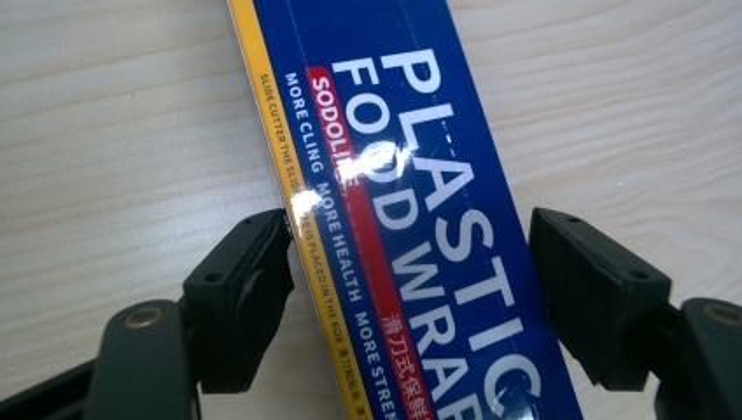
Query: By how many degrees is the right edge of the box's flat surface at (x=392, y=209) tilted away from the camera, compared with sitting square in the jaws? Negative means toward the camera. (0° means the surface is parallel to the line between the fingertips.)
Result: 11
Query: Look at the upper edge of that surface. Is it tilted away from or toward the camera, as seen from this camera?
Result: Away from the camera
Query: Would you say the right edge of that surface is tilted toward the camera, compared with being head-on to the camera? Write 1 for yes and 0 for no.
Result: 0
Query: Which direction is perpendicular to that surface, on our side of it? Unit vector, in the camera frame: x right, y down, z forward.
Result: (0.20, -0.16, -0.97)
